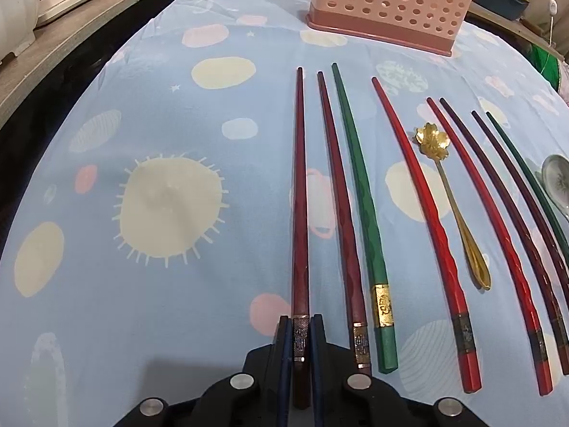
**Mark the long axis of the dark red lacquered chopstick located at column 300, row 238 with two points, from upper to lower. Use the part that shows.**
column 298, row 68 and column 302, row 409

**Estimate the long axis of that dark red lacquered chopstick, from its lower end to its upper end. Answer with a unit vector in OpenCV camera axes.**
(0.02, -0.83, 0.56)

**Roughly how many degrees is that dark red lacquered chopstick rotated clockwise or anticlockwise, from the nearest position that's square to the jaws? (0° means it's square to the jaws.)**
1° anticlockwise

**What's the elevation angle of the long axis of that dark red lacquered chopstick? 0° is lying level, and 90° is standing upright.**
1°

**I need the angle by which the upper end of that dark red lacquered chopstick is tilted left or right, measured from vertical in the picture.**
1° left

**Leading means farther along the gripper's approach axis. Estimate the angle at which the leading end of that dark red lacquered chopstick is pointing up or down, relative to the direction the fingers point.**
47° up

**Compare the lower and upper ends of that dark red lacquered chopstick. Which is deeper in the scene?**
upper

